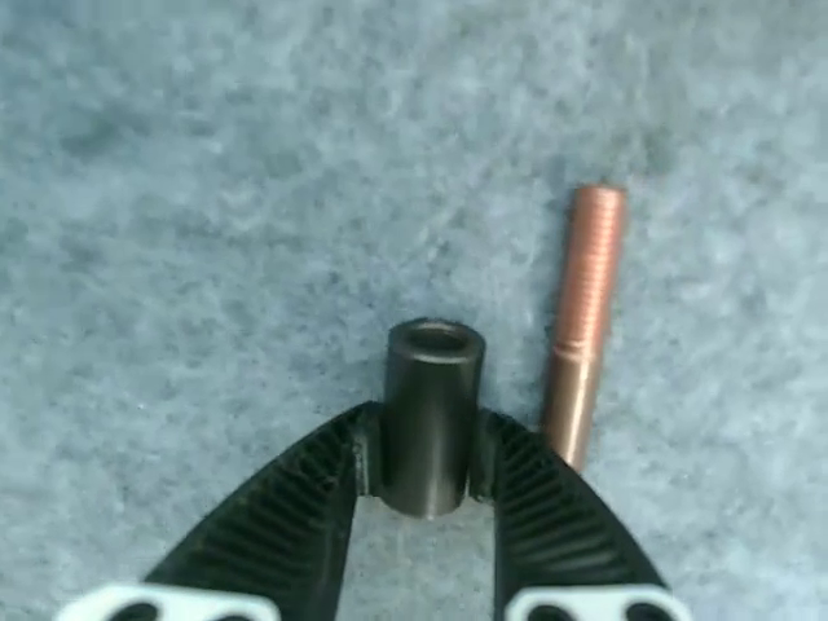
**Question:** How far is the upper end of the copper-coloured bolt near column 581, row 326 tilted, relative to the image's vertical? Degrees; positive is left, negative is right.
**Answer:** -8

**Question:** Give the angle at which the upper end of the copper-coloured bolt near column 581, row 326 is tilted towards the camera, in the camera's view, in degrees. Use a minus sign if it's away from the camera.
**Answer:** 28

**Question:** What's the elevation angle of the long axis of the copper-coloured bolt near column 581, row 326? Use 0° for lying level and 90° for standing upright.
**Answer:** 3 deg

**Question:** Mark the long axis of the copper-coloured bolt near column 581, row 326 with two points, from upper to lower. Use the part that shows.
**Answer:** column 601, row 185 and column 561, row 467

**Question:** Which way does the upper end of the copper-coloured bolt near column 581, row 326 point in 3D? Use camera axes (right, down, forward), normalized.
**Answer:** [0.00, -0.90, -0.43]

